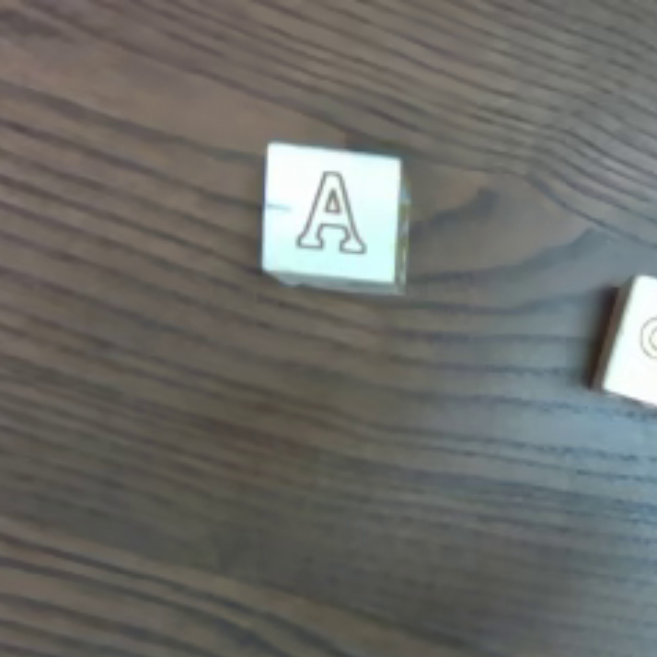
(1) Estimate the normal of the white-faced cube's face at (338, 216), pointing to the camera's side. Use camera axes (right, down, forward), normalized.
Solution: [-0.16, -0.09, -0.98]
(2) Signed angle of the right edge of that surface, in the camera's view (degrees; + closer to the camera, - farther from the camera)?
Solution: 9
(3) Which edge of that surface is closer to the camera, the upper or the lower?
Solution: The lower edge
